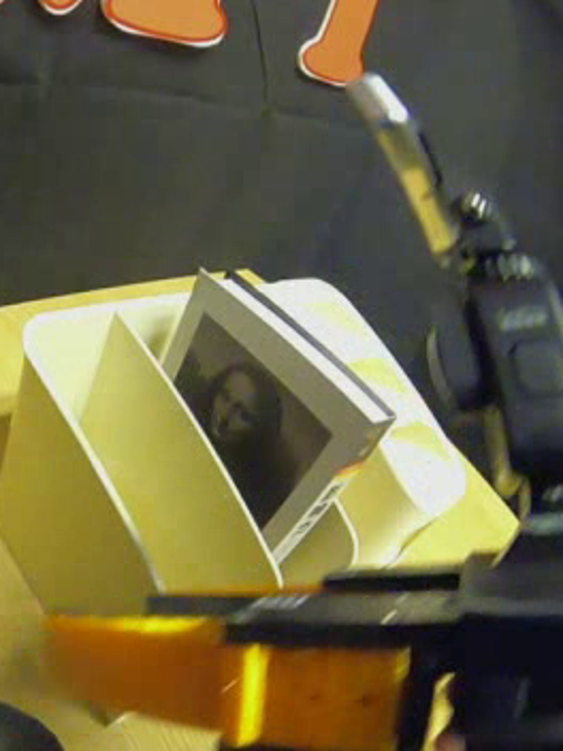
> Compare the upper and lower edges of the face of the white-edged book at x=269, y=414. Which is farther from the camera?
lower
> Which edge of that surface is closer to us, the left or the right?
right
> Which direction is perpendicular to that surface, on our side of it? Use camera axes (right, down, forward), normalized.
[-0.61, 0.12, -0.78]
